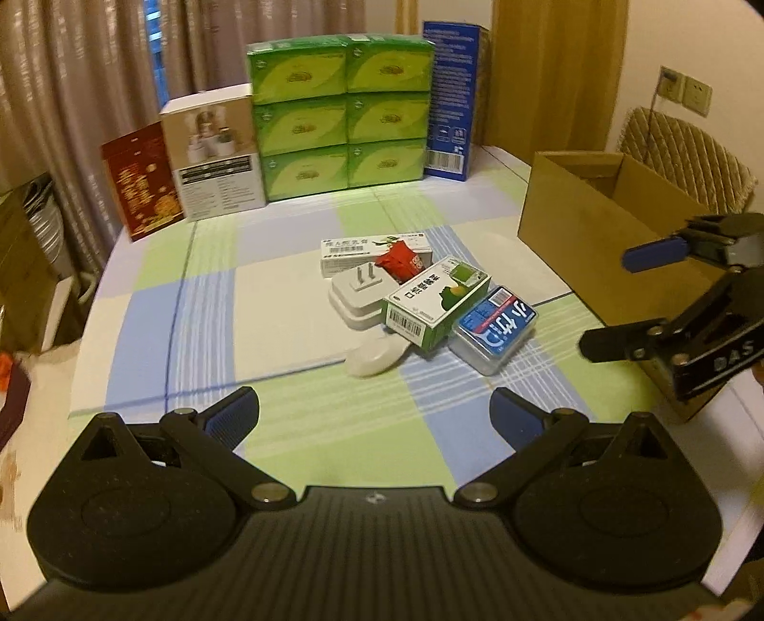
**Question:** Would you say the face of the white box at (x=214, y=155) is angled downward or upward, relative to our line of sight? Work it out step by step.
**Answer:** Normal (right, down, forward): x=0.31, y=0.67, z=-0.67
Result: Downward.

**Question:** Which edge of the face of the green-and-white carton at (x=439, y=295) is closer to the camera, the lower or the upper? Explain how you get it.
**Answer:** Normal (right, down, forward): x=0.08, y=-0.75, z=-0.66
Result: The lower edge.

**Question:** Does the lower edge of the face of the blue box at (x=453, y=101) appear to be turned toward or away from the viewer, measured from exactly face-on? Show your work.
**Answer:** Normal (right, down, forward): x=-0.26, y=0.68, z=-0.69
Result: Away from the viewer.

